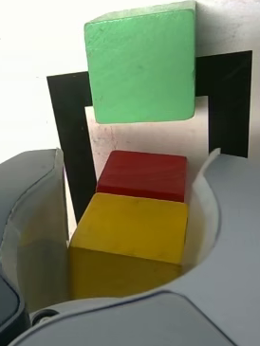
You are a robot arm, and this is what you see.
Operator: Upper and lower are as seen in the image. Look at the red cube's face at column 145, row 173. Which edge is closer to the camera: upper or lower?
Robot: The lower edge
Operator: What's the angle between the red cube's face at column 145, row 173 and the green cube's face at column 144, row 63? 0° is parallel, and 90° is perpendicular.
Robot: 87 deg
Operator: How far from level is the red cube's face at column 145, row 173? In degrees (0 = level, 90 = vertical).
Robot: 88 deg
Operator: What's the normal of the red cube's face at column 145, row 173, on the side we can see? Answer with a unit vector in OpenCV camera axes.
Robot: [0.04, -0.87, -0.50]
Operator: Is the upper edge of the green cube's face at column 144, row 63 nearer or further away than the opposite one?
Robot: Nearer
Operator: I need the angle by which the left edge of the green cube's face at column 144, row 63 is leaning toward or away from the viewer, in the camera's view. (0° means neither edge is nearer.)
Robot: 7 deg away from the viewer
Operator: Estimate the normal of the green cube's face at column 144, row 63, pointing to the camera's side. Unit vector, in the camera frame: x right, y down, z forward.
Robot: [-0.15, 0.44, -0.88]
